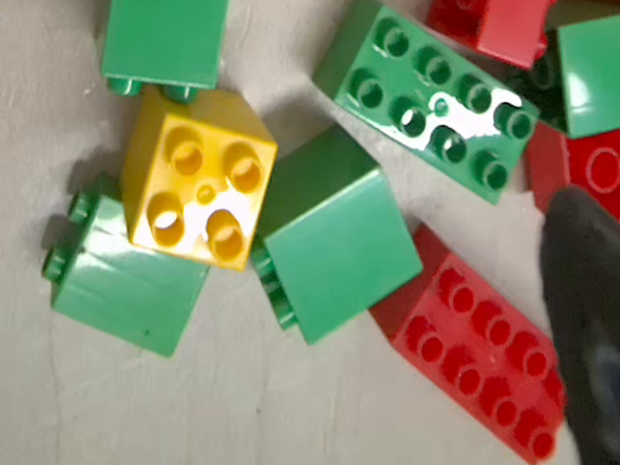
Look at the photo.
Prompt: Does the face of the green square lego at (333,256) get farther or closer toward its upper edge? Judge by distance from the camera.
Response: Closer

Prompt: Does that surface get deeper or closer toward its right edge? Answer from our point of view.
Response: Deeper

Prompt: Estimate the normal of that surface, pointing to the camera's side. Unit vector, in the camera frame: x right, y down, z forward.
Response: x=0.30, y=0.42, z=-0.86

